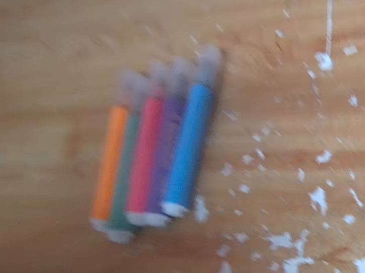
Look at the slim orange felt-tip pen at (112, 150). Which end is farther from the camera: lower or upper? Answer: Upper
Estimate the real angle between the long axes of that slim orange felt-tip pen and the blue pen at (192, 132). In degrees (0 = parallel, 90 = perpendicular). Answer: 9 degrees
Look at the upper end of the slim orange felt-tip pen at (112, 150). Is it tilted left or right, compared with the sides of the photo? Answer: Right
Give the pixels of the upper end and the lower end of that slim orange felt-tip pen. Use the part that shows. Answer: (129, 70) and (95, 230)
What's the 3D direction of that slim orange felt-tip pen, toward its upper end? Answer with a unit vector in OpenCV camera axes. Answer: (0.16, -0.84, 0.51)
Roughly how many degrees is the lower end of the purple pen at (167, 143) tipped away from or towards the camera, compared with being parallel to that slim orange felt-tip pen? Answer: 3 degrees away
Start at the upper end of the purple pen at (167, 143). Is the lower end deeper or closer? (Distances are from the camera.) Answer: Closer
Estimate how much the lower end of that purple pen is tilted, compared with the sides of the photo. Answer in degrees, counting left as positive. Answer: 12
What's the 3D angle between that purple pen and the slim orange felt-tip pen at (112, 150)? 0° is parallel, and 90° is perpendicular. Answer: 4 degrees
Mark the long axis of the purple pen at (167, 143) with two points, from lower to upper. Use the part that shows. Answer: (149, 226) and (184, 59)
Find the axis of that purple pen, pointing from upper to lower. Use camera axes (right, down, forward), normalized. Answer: (-0.21, 0.86, -0.47)
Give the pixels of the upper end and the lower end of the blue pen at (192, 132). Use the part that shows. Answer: (213, 45) and (173, 216)
